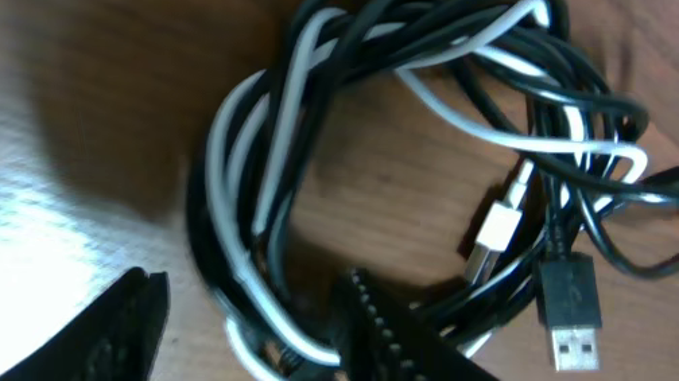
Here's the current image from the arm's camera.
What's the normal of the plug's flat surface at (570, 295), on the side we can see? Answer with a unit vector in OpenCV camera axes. [0.10, -0.08, -0.99]
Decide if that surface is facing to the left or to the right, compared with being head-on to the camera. To the right
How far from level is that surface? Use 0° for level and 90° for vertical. 36°
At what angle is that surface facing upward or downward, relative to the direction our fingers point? Upward by 37°
